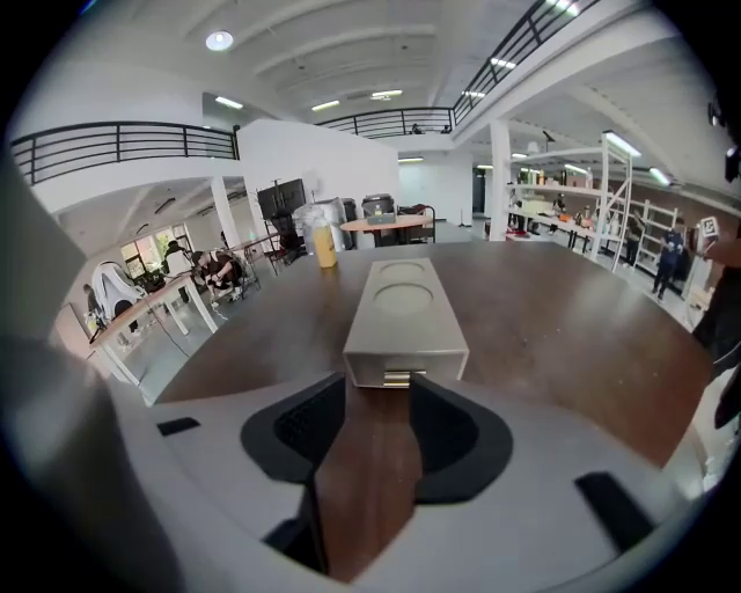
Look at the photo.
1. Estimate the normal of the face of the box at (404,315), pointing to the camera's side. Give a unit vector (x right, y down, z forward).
(-0.12, -0.85, -0.51)
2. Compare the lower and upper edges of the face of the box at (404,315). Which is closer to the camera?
lower
